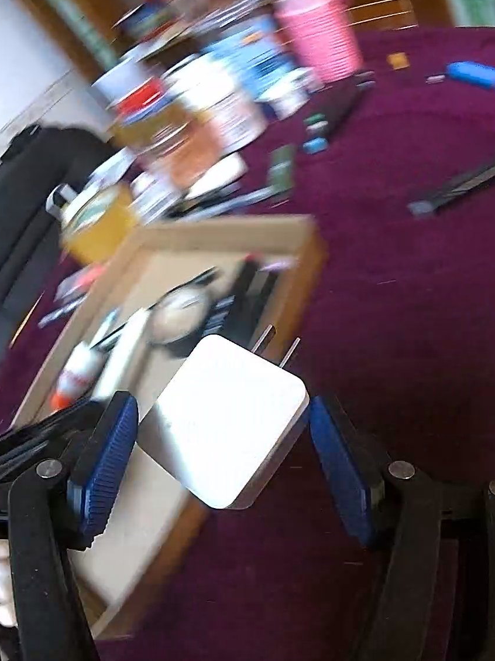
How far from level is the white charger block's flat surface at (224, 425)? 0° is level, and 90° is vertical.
8 deg
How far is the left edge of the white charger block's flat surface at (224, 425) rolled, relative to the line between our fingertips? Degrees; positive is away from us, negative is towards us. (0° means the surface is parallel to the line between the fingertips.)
21
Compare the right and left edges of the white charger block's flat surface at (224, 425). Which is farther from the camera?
The left edge
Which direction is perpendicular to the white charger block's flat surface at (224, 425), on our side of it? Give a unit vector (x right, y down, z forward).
x=-0.30, y=-0.46, z=-0.84
